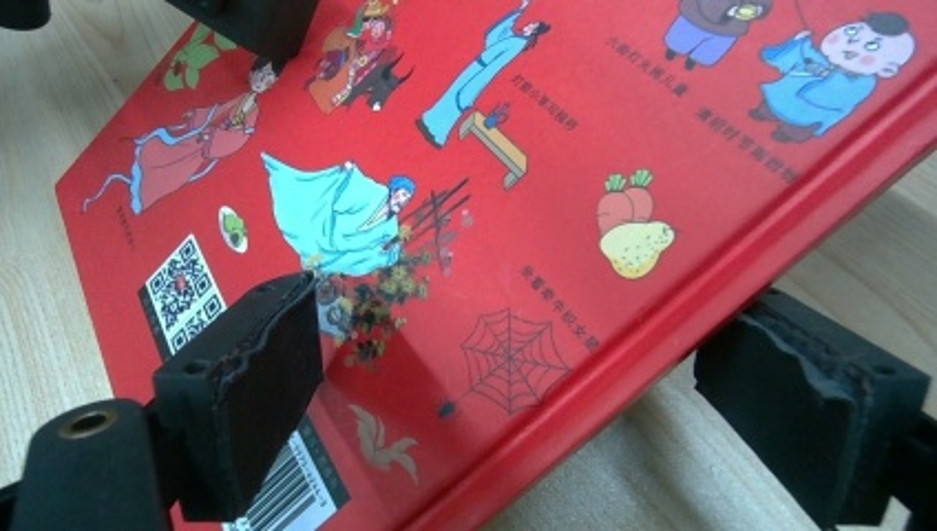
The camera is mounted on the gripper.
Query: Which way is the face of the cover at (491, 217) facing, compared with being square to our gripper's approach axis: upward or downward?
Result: up
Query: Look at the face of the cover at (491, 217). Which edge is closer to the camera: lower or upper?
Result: lower
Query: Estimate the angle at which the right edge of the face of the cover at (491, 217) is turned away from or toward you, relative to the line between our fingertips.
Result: 24° toward
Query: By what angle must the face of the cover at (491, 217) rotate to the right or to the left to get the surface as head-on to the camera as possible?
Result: turn it 22° right
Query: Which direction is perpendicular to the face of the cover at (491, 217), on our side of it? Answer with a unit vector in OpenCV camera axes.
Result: x=-0.40, y=-0.24, z=-0.88
